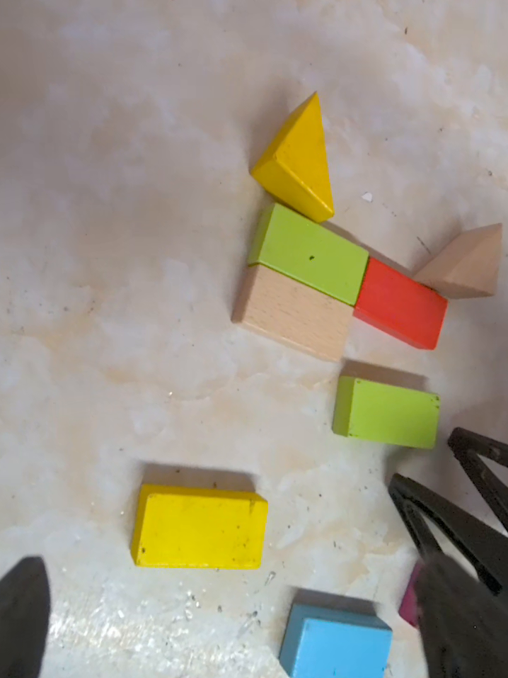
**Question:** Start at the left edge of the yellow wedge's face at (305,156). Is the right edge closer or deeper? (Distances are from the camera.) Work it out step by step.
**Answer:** Normal (right, down, forward): [0.42, 0.03, -0.91]
Result: Deeper.

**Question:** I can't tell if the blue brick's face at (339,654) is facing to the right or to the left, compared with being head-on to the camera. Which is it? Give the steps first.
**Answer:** Normal (right, down, forward): [0.40, 0.01, -0.92]
Result: Right.

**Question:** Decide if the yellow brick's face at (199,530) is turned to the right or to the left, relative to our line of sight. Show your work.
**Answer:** Normal (right, down, forward): [0.41, 0.02, -0.91]
Result: Right.

